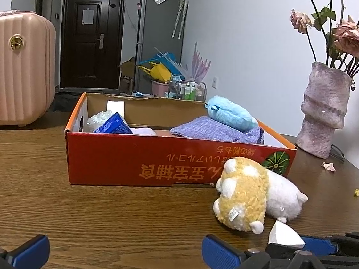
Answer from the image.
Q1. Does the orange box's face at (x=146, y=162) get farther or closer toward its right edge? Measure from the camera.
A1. farther

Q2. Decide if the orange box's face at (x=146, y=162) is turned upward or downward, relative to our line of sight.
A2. down

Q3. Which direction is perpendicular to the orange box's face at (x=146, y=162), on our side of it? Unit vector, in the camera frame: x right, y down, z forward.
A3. x=0.25, y=0.40, z=-0.88

